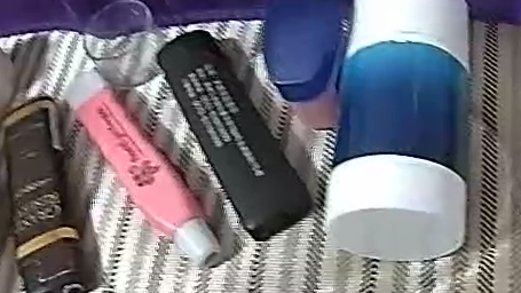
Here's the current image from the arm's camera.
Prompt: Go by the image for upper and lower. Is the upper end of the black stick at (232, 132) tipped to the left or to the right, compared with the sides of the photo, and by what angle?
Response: 30 degrees to the left

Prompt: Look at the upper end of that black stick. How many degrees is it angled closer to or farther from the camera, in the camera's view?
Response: 38 degrees farther from the camera

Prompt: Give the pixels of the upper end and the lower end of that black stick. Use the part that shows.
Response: (178, 35) and (288, 227)

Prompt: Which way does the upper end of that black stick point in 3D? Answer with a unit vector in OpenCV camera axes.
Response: (-0.43, -0.70, 0.57)

